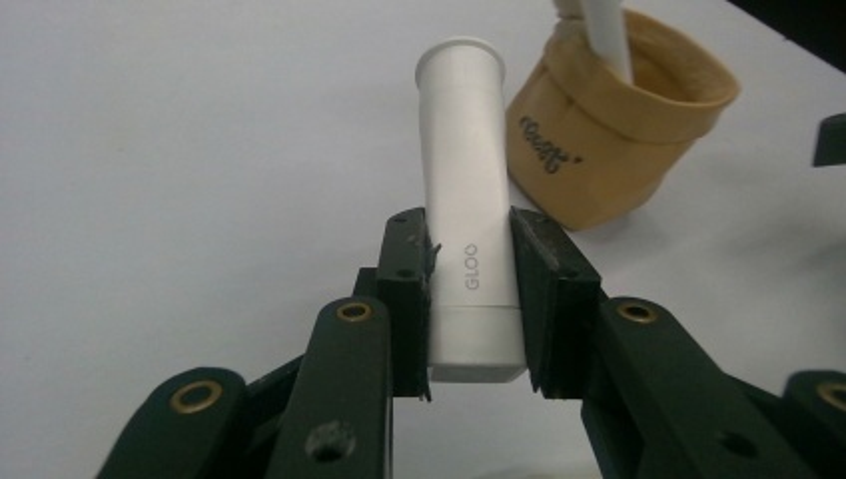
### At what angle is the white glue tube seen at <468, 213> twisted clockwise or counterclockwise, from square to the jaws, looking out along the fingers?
2 deg counterclockwise

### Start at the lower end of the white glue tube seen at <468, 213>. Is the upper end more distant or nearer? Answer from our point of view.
More distant

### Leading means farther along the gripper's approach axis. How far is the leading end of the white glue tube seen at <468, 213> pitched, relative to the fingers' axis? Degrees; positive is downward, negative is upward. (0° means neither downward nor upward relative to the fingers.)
-48

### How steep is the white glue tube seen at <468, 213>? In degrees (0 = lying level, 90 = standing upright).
14 deg

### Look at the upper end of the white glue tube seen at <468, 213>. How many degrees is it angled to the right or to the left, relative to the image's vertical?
4 deg to the left

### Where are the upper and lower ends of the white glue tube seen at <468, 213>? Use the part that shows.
<455, 38> and <480, 382>

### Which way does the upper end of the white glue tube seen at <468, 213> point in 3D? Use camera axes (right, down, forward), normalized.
[-0.02, -0.91, 0.41]

